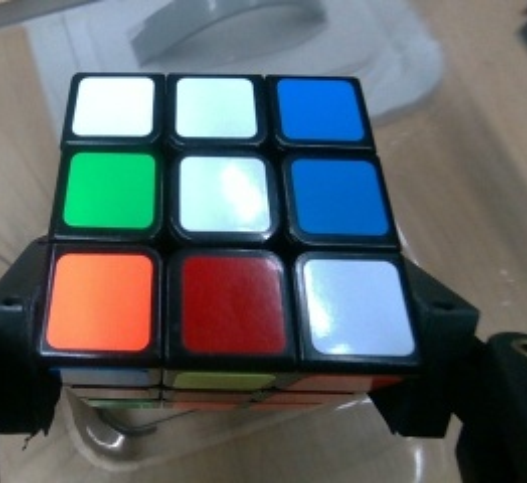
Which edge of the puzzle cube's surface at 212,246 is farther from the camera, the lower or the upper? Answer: upper
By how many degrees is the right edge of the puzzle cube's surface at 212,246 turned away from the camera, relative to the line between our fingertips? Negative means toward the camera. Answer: -1
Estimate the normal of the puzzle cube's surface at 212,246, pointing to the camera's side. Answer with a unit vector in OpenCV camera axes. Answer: (0.20, -0.41, -0.89)
